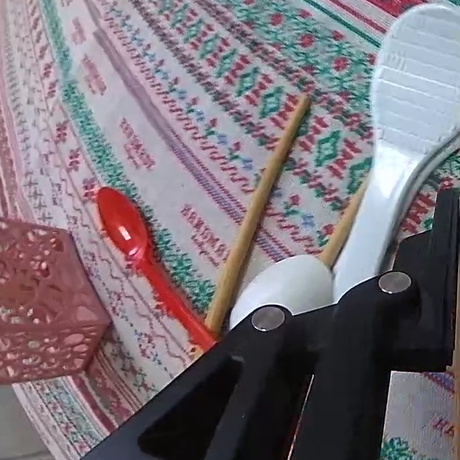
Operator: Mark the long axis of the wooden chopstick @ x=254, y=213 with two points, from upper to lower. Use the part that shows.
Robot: x=308, y=96 and x=211, y=333
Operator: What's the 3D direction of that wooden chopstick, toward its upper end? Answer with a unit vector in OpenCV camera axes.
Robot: x=0.39, y=-0.89, z=-0.22
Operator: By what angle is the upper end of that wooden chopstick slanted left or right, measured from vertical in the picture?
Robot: 22° right
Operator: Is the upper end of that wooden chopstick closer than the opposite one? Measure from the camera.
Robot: yes
